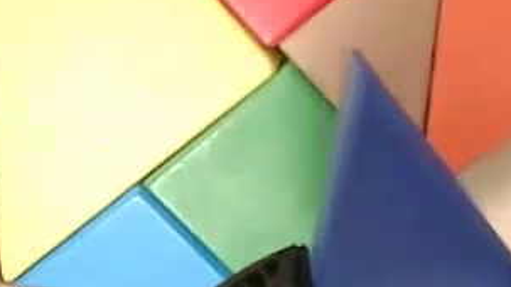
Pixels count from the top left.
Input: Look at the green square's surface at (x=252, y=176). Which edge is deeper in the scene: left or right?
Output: left
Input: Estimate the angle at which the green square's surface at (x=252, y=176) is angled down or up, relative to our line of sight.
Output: 26 deg down
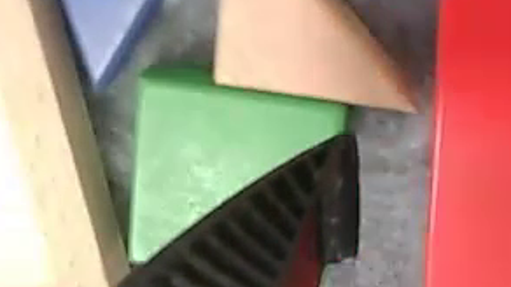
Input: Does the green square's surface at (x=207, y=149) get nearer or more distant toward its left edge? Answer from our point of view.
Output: more distant
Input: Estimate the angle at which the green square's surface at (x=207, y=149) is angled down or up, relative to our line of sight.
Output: 25 deg down
